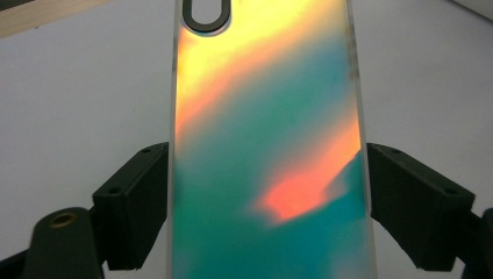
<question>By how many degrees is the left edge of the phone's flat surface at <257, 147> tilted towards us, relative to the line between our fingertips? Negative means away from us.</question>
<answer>3</answer>
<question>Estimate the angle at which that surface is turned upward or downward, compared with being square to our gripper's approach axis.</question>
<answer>Up by 26 deg</answer>
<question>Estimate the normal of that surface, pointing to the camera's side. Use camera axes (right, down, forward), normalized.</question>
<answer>[0.05, -0.16, -0.99]</answer>
